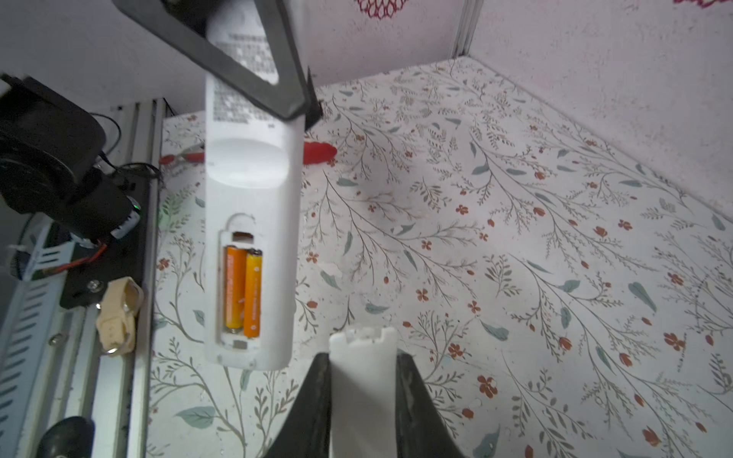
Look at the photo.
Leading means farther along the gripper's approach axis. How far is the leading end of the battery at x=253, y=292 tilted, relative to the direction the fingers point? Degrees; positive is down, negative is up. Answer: -69
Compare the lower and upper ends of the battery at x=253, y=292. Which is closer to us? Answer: upper
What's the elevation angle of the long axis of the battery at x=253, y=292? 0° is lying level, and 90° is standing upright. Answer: 44 degrees
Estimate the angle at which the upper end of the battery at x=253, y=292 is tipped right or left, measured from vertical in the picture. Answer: 3 degrees right
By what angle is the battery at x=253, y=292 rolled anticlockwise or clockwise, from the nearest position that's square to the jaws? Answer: 6 degrees clockwise
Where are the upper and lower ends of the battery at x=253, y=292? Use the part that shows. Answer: x=255, y=249 and x=250, y=337
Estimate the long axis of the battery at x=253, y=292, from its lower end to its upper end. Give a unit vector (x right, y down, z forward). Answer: [0.09, -0.99, -0.13]
